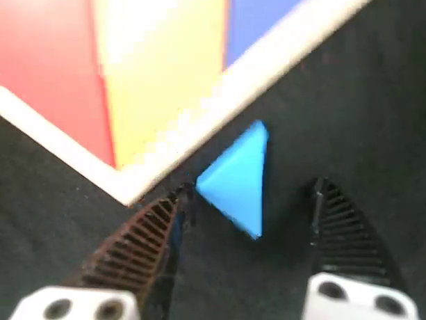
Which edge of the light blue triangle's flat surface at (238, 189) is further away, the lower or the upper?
the lower edge
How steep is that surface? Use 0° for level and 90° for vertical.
3°
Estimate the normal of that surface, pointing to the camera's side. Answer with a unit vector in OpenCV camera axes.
x=-0.03, y=0.42, z=-0.91
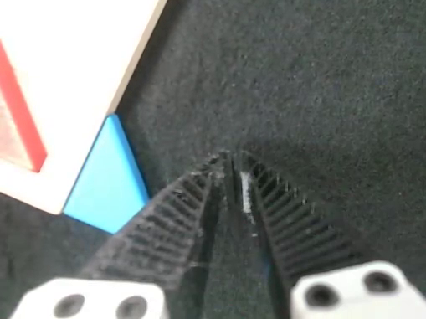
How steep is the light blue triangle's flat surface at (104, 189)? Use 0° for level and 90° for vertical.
1°
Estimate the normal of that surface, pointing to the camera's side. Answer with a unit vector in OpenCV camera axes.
x=-0.06, y=0.20, z=-0.98
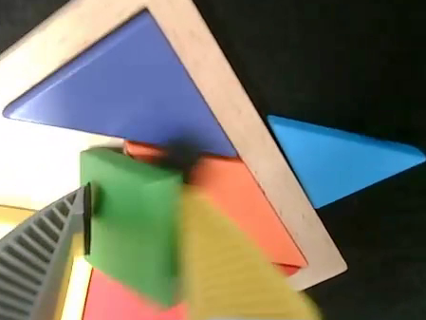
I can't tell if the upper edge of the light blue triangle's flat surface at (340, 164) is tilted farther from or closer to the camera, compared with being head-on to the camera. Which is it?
closer to the camera
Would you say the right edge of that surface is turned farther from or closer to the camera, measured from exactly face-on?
farther from the camera
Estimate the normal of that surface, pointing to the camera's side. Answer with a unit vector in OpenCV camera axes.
x=0.17, y=0.54, z=-0.82
